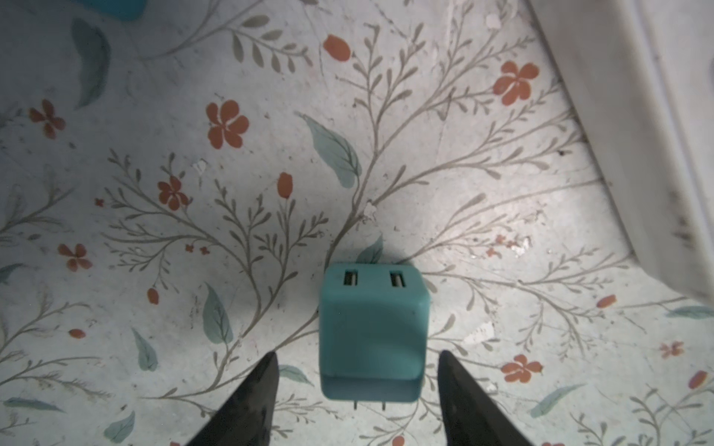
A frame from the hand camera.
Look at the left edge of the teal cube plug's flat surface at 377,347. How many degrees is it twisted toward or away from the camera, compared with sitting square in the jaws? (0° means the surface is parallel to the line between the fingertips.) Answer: 2° away from the camera
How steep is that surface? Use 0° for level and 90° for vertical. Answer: 7°
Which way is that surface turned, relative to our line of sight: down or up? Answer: down
